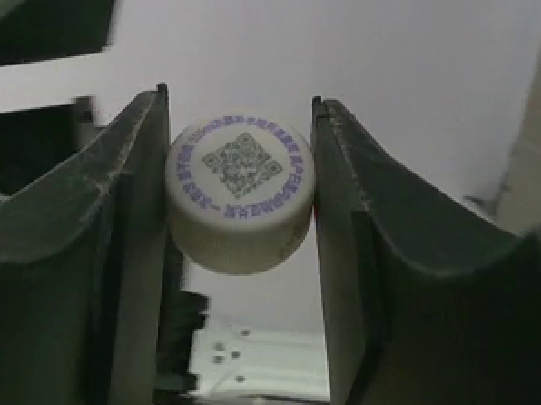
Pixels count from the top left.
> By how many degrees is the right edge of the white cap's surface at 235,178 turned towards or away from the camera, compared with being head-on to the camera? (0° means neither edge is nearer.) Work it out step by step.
Normal (right, down, forward): [0.08, -0.56, -0.83]
Result: Away by 3 degrees.
